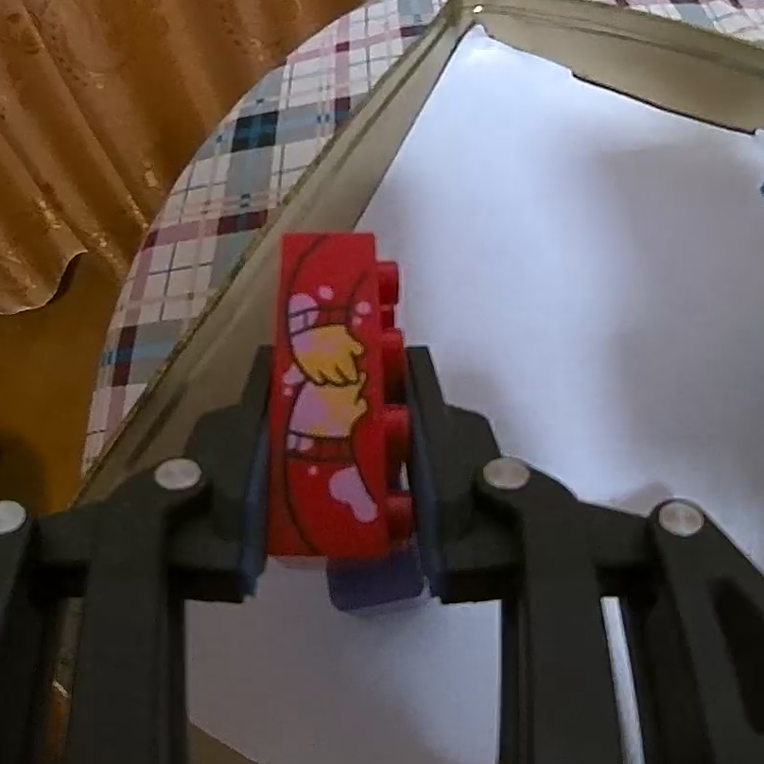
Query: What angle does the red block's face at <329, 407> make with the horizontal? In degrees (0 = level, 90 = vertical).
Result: 12 deg
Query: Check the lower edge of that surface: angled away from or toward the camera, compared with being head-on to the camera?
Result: toward
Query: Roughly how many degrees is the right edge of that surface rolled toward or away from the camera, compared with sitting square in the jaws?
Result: toward by 3 deg
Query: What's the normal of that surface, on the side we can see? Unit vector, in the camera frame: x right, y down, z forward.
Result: x=0.02, y=-0.25, z=-0.97
